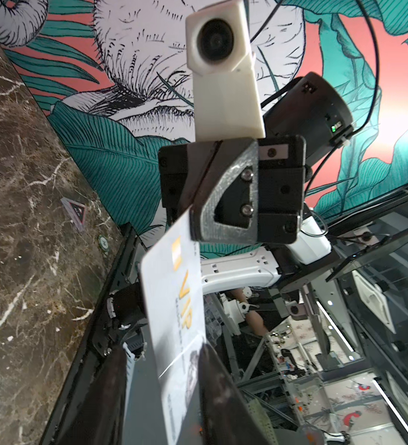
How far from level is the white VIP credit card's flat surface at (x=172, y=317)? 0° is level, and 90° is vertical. 29°
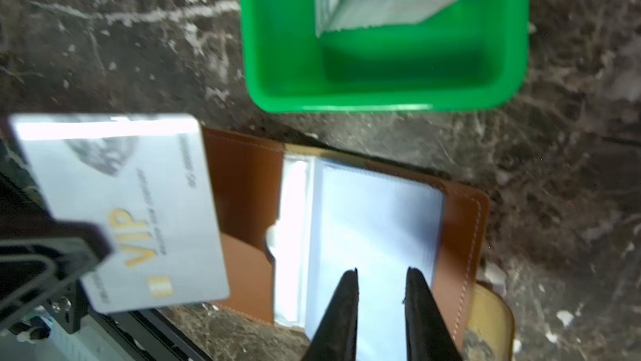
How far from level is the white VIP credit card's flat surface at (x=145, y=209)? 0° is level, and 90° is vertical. 33°
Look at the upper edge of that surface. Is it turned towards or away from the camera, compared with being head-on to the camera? towards
